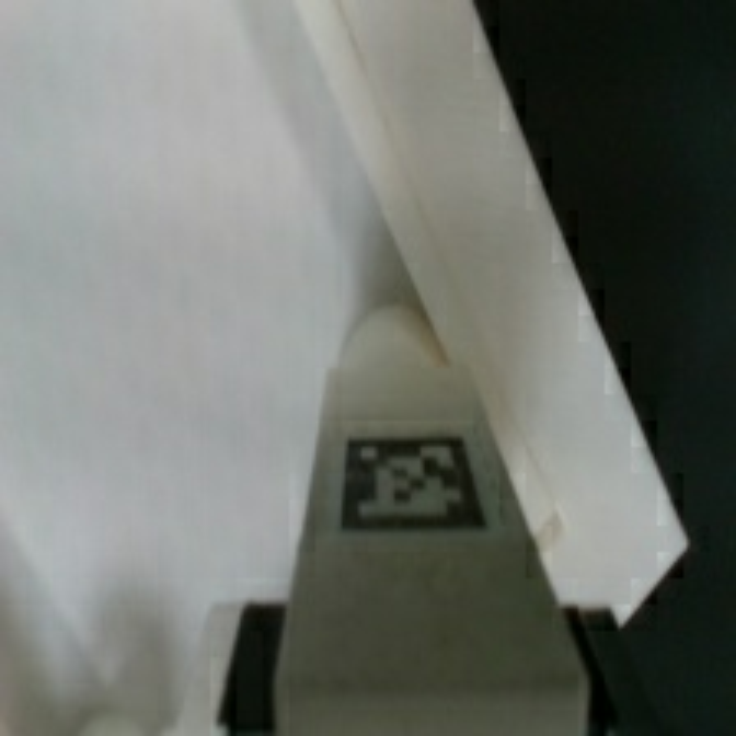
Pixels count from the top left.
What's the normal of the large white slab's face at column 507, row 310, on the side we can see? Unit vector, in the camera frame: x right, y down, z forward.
[-0.04, 0.30, -0.95]

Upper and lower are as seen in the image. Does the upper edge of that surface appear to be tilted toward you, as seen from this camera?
yes

